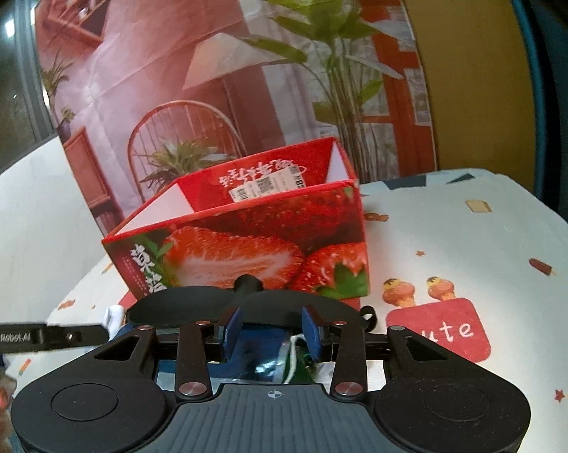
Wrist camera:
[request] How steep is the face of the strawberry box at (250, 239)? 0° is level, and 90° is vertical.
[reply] 89 degrees
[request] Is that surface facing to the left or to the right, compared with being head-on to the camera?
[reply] to the left
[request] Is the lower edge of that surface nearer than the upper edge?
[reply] no
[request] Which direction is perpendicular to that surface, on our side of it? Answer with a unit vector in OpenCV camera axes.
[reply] [-0.13, 0.48, -0.87]
